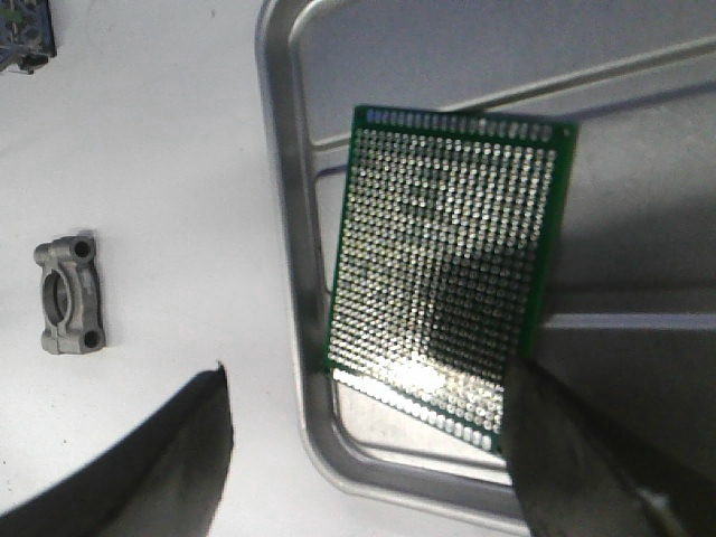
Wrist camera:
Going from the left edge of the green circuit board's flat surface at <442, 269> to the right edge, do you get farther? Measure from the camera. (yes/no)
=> No
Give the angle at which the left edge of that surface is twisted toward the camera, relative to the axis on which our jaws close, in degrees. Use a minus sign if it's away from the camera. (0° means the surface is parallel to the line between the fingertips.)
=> -37
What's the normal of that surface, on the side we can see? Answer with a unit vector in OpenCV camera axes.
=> x=-0.61, y=0.10, z=-0.79
